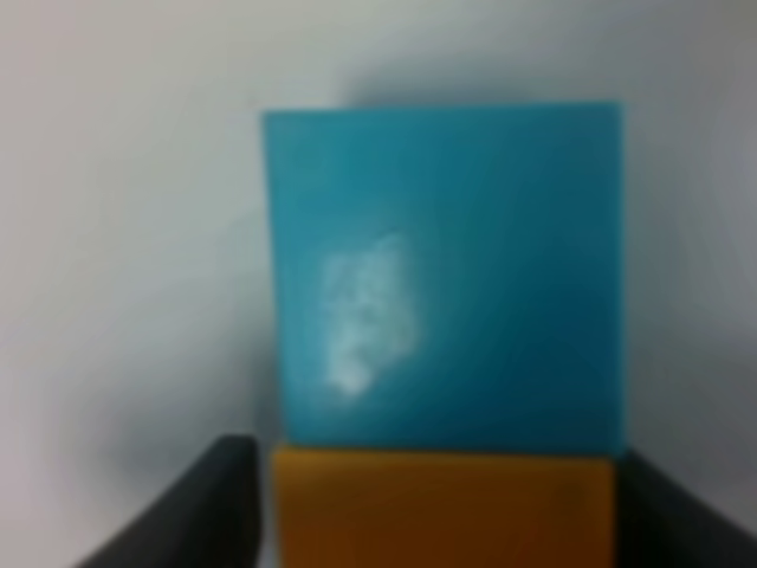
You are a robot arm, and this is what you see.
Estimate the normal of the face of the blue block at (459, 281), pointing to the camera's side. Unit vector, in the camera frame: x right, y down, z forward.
x=-0.11, y=0.15, z=-0.98
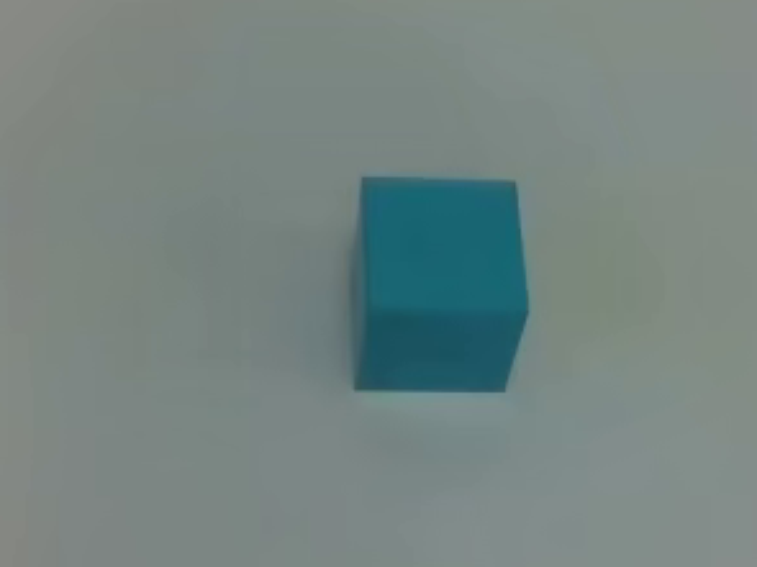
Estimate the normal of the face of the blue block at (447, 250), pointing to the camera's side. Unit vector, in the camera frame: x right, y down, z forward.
x=0.08, y=-0.58, z=-0.81
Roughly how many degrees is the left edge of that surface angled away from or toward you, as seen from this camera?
8 degrees toward me
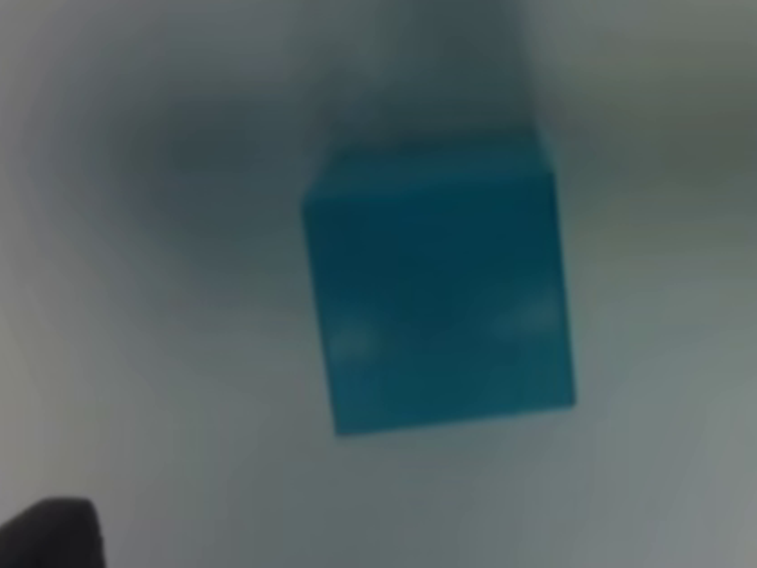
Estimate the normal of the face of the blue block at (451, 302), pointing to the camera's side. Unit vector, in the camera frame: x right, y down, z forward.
x=-0.09, y=0.25, z=-0.97
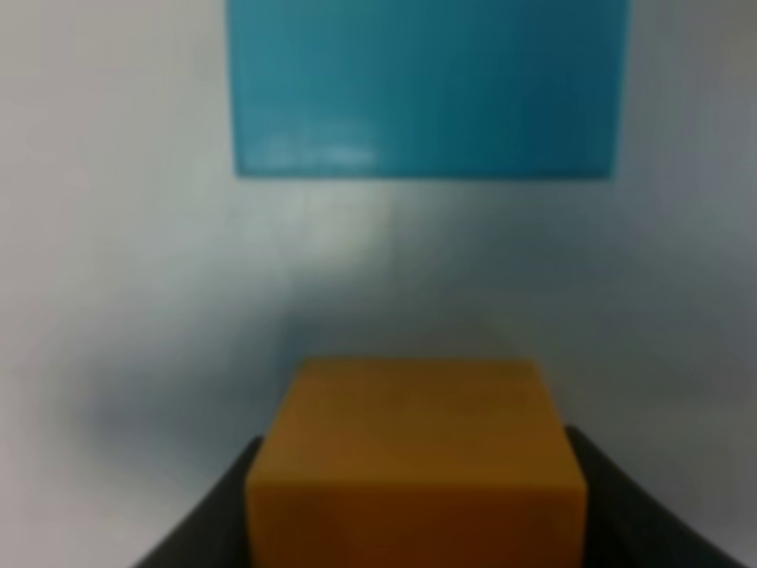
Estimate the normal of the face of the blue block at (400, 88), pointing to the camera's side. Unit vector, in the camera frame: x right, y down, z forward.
x=-0.07, y=0.25, z=-0.97
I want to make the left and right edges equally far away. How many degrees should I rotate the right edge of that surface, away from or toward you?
turn it 2 degrees away from me
